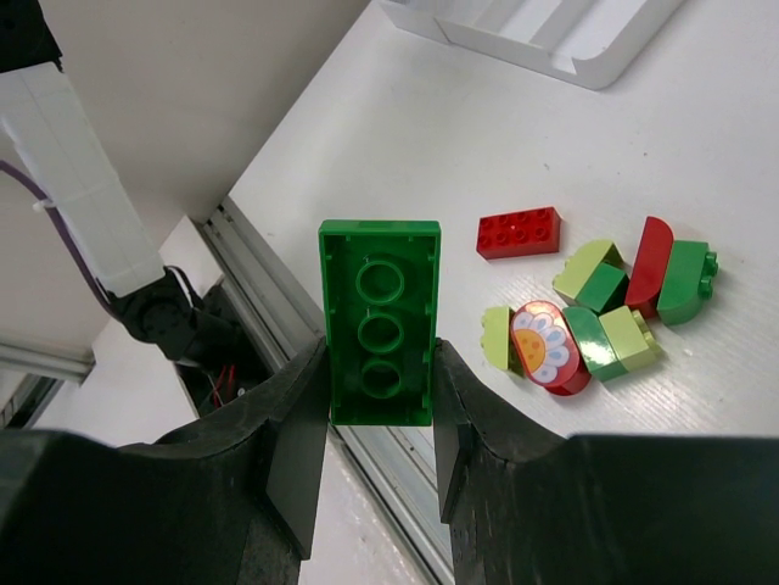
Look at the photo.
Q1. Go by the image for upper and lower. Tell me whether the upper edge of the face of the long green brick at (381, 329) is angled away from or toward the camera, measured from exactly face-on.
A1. toward the camera

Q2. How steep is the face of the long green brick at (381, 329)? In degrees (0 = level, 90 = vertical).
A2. 58 degrees

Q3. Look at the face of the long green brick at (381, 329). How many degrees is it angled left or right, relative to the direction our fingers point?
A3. right by 2 degrees

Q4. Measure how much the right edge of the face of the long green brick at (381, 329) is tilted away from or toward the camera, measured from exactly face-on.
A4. toward the camera by 1 degree

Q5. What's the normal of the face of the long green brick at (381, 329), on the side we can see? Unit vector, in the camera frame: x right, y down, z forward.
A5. x=0.00, y=0.40, z=-0.92

